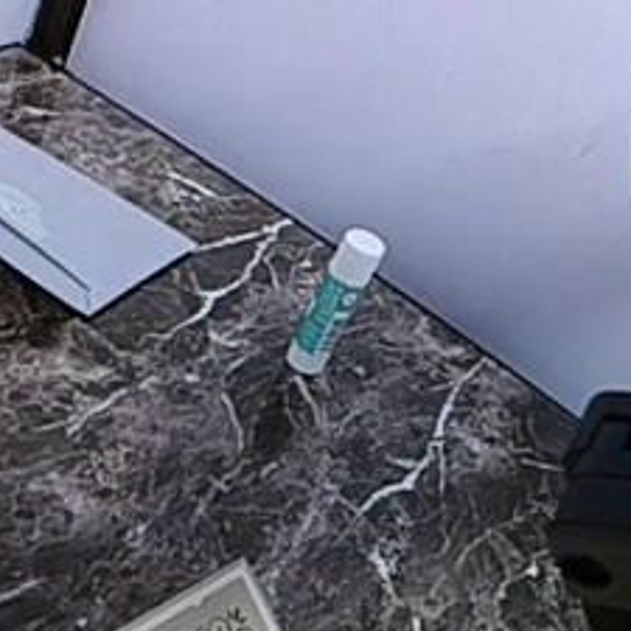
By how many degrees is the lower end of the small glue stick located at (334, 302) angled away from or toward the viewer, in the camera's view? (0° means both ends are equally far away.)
31 degrees away from the viewer
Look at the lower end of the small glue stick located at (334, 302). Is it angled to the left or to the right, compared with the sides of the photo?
to the left
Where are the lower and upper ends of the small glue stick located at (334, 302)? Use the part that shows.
(300, 372) and (370, 232)
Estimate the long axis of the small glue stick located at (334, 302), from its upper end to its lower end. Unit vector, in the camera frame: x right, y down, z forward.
x=-0.36, y=0.77, z=0.53
